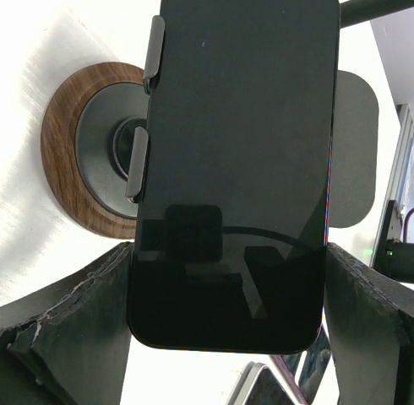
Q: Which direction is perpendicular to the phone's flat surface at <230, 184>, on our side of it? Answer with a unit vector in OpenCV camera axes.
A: [-0.07, -0.10, -0.99]
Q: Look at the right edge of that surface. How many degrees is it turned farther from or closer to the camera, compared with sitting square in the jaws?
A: 0°
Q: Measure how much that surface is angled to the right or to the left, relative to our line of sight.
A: 1° to the left
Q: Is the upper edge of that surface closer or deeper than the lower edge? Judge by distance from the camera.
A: deeper
